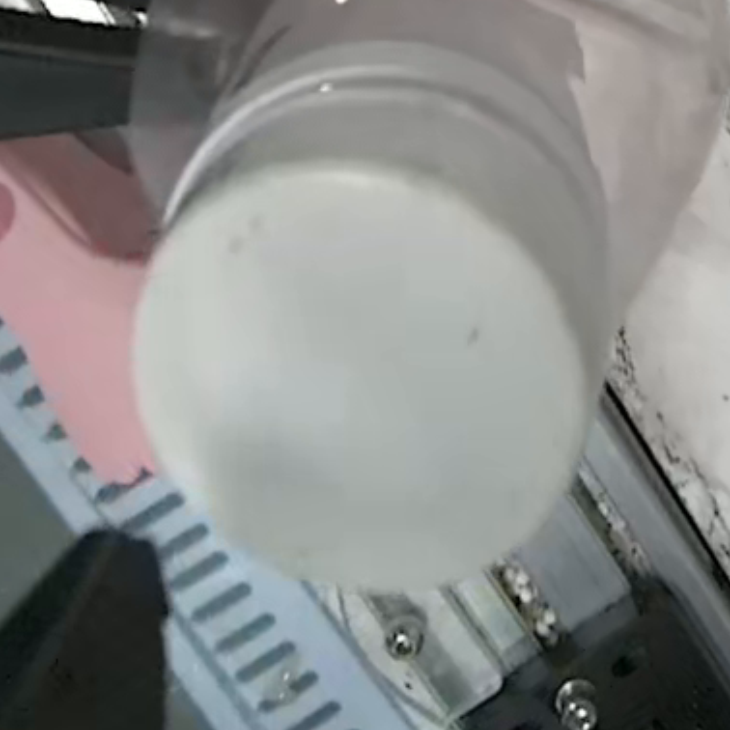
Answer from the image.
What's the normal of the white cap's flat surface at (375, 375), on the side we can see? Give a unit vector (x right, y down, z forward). (-0.13, 0.50, -0.86)
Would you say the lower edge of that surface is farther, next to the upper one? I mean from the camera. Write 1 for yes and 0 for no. 1
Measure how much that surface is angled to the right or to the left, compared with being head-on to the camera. 8° left.
